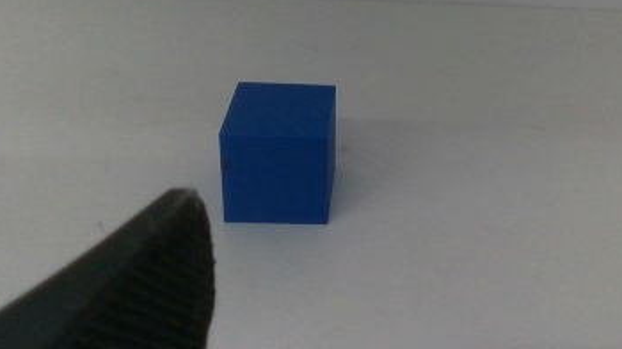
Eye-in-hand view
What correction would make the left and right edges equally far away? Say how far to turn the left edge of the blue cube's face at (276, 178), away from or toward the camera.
Turn it 8° toward the camera
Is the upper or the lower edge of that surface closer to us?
The upper edge
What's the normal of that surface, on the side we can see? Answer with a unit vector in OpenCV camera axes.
(-0.07, 0.60, -0.79)
